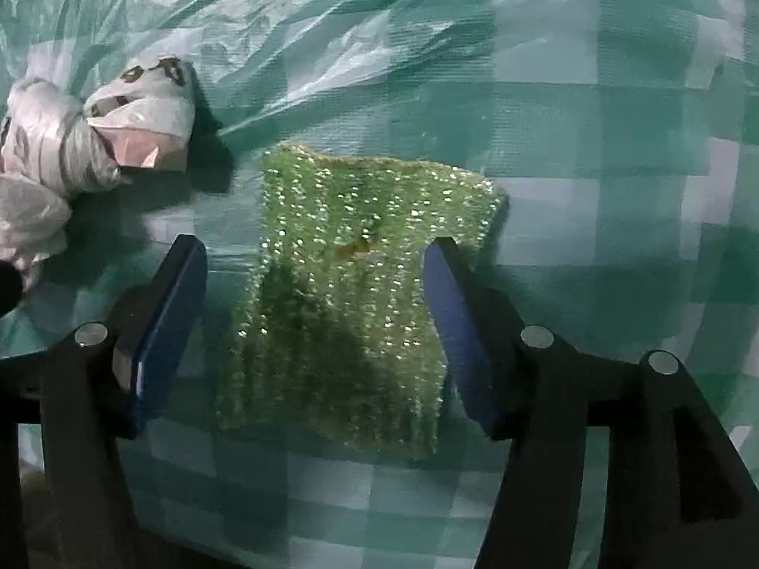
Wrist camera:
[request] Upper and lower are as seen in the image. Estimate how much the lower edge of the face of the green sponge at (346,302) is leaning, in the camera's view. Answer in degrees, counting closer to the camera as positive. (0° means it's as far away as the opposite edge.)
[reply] -21
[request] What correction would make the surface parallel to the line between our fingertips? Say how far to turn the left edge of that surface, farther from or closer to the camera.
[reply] turn it closer to the camera by 14 deg
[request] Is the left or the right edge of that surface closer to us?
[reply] right
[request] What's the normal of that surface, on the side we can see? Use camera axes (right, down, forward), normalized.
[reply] (-0.10, 0.31, -0.95)
